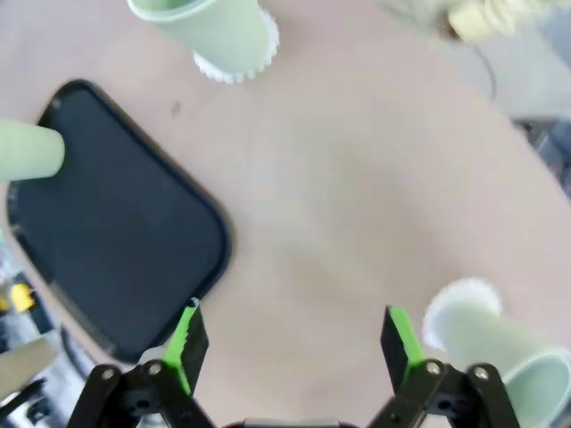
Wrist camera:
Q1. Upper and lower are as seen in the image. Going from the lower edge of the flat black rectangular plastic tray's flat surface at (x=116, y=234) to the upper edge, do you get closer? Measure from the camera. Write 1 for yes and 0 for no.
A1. 1

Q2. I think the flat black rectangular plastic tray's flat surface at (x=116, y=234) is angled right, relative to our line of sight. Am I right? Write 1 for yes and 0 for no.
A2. 0

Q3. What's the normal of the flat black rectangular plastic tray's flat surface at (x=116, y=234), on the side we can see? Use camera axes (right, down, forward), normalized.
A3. x=-0.13, y=0.08, z=-0.99

